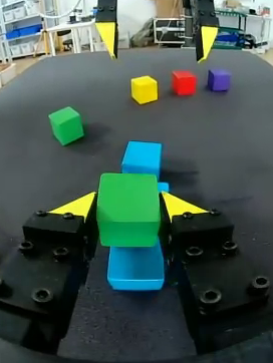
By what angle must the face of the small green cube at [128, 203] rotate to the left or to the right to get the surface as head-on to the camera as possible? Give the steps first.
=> Normal (right, down, forward): (0.01, -0.65, -0.76)
Result: Turn it 1° right.
